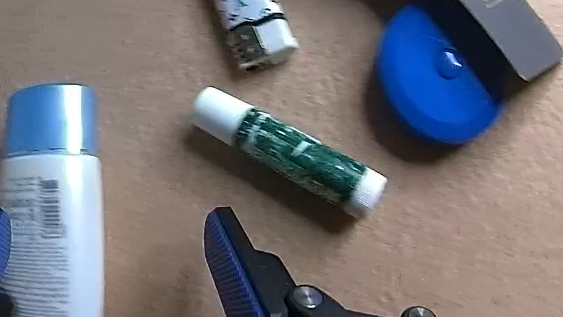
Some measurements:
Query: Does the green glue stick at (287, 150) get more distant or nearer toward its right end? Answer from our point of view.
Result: Nearer
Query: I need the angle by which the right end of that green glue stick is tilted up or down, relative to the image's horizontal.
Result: Down by 29 degrees
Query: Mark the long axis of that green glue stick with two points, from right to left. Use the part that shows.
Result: (377, 201) and (194, 101)
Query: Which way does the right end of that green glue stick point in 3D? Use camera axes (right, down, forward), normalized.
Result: (0.86, 0.47, -0.21)
